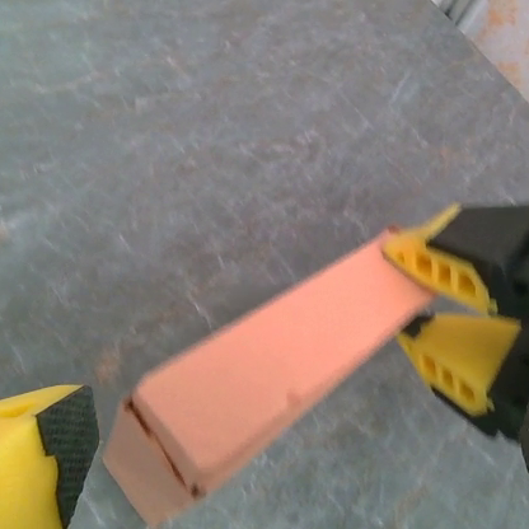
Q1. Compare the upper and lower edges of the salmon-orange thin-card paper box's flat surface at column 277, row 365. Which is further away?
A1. The upper edge

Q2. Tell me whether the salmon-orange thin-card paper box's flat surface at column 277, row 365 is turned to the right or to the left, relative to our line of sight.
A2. To the right

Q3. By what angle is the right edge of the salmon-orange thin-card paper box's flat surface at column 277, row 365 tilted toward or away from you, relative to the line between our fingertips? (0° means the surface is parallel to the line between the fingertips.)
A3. Away from me by 19 deg

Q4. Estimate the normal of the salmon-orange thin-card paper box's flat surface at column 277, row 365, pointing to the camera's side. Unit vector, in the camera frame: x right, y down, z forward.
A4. x=0.24, y=-0.61, z=-0.75

